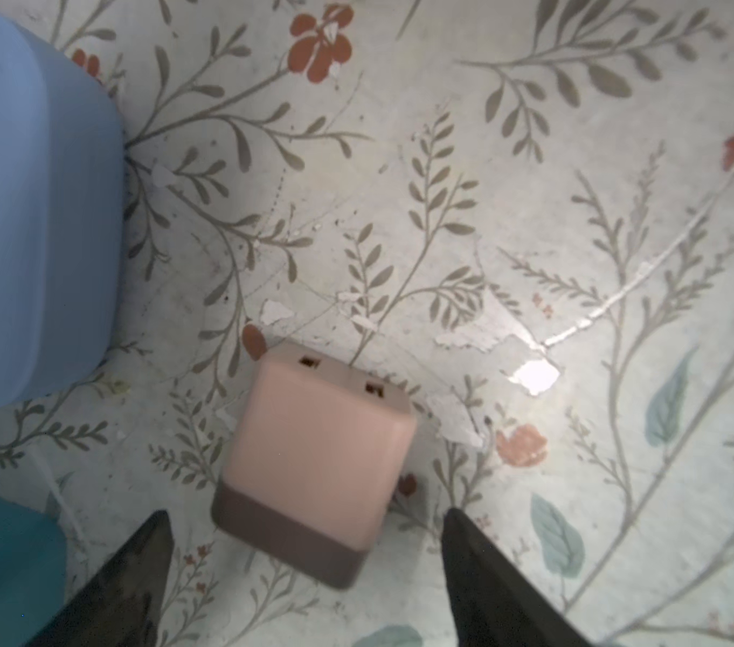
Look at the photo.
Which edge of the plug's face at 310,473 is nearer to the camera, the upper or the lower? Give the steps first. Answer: Normal (right, down, forward): x=-0.02, y=0.08, z=-1.00
Result: Upper.
